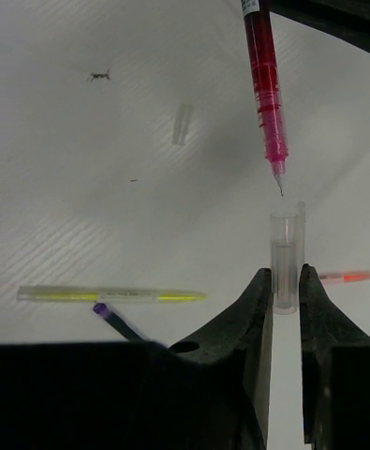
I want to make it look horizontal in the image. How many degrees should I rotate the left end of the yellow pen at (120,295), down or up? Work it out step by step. Ends: left (17,293); right (206,297)
Result: turn it down by 1°
